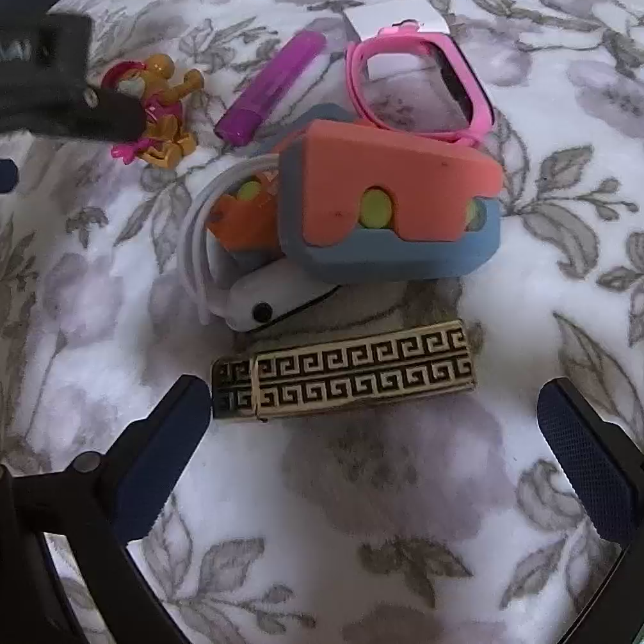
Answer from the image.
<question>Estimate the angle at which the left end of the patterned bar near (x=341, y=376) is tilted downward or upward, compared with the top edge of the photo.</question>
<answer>Down by 9°.</answer>
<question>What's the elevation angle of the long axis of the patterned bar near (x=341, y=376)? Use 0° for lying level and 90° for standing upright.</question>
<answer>1°.</answer>
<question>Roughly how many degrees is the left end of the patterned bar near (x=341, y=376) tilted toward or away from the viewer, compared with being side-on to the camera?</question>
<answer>Away by 11°.</answer>
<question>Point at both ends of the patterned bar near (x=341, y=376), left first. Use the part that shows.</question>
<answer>(x=211, y=393) and (x=470, y=350)</answer>
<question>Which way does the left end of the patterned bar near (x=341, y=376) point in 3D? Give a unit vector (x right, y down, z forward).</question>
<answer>x=-0.96, y=0.18, z=0.19</answer>
